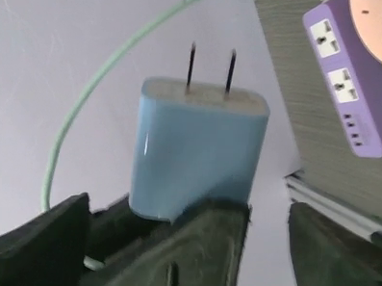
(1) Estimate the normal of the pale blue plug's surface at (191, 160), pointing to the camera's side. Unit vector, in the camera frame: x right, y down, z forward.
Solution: [-0.07, 0.36, -0.93]
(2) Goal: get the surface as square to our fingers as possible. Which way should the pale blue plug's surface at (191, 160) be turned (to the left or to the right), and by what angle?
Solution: turn it 3° to the right
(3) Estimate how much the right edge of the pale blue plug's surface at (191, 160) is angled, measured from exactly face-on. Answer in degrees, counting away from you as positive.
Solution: -4
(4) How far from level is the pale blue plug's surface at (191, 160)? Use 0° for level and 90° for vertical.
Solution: 66°
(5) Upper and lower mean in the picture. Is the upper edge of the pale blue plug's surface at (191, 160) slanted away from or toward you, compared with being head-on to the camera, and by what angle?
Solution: 24° toward me
